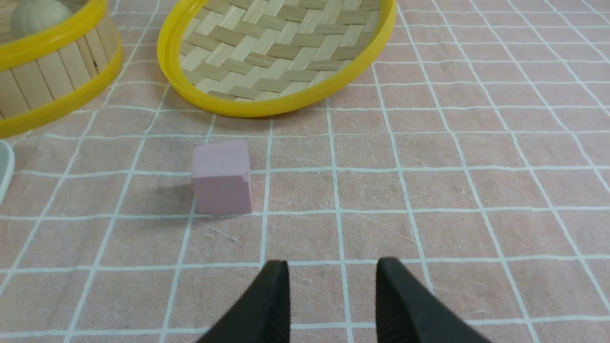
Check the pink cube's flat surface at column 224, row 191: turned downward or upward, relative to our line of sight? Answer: Down
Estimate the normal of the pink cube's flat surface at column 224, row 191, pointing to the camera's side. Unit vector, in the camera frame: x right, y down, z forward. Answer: (0.05, 0.68, -0.73)
